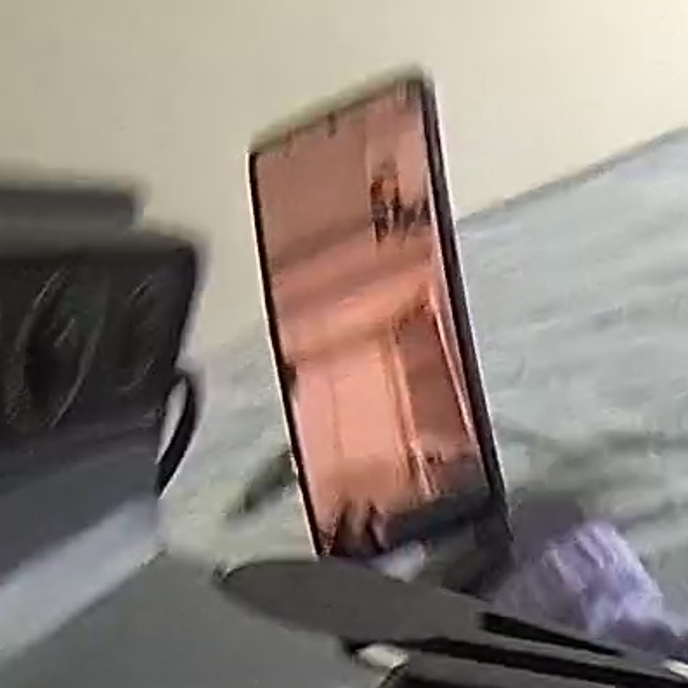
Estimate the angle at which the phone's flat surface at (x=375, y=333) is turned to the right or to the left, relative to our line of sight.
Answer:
26 degrees left.
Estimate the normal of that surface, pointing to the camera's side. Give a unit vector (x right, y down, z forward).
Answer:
(-0.46, -0.05, -0.89)
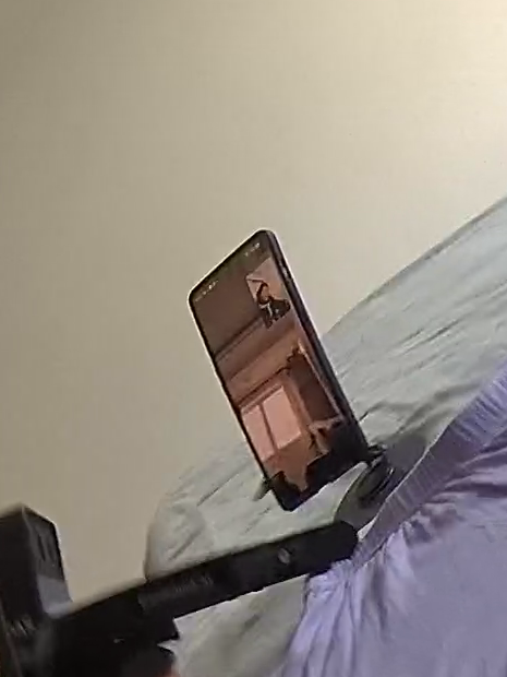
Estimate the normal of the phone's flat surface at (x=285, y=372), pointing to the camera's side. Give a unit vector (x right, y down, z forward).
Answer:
(-0.58, 0.02, -0.82)
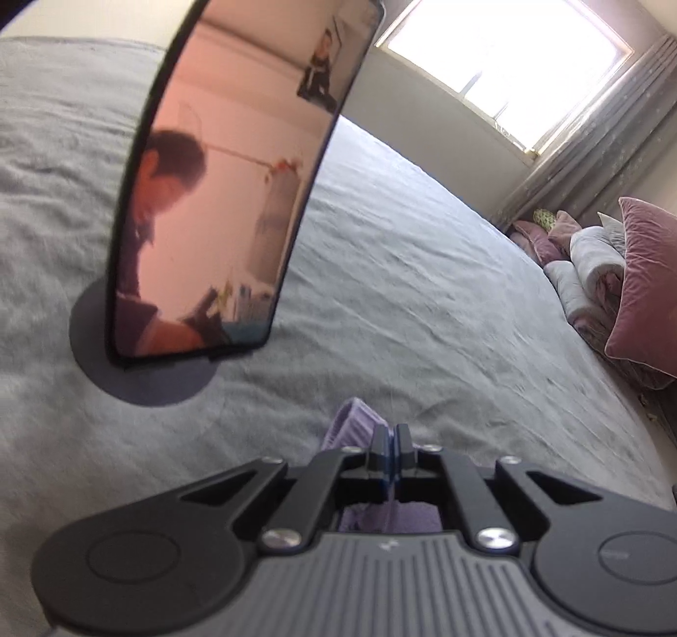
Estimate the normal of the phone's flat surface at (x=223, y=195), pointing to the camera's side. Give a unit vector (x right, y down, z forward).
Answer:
(0.71, 0.40, -0.58)
